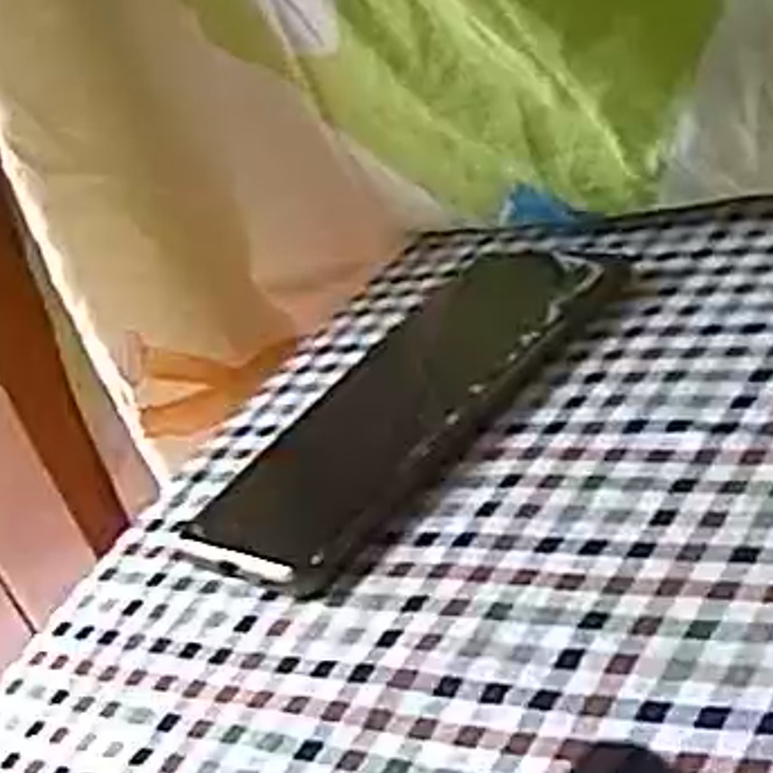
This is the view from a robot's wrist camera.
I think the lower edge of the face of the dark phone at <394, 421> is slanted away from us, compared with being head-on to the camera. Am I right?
No

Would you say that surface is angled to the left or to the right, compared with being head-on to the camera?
To the left

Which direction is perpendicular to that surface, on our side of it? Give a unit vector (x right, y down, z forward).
x=-0.42, y=-0.82, z=-0.40

